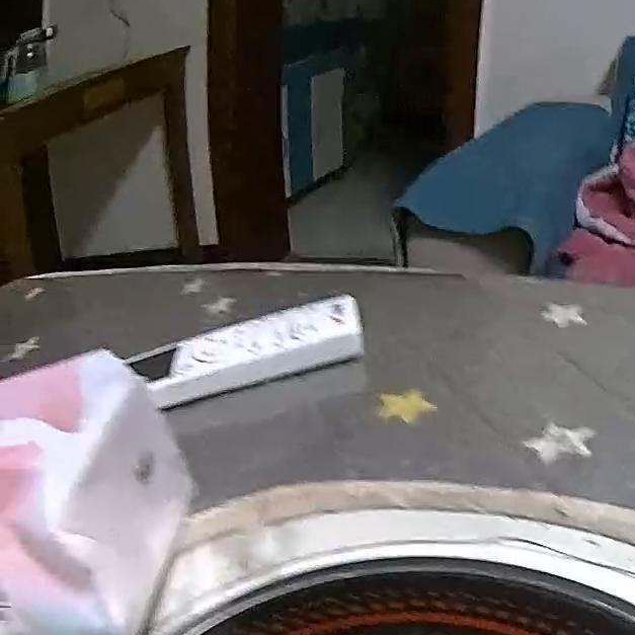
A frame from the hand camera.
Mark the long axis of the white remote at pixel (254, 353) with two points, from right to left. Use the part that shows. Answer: (362, 323) and (150, 388)
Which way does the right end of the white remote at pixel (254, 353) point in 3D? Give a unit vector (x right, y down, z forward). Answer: [0.98, -0.21, 0.00]
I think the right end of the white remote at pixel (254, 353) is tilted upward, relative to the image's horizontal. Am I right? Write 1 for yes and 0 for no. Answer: 1
